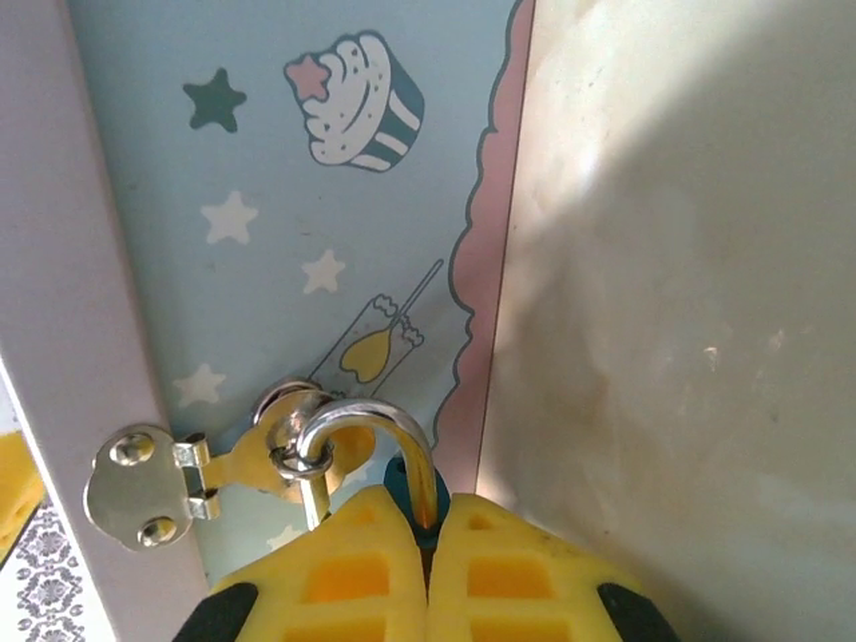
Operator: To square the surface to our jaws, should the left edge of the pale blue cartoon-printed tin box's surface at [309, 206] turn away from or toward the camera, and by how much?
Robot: turn it 28° away from the camera
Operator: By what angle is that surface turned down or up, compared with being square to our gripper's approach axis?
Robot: 2° down
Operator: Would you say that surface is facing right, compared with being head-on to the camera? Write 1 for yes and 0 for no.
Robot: 1
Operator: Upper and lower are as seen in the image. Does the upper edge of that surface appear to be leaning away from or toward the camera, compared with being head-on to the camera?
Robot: toward the camera
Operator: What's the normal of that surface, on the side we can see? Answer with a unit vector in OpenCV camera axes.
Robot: x=0.47, y=0.40, z=-0.79
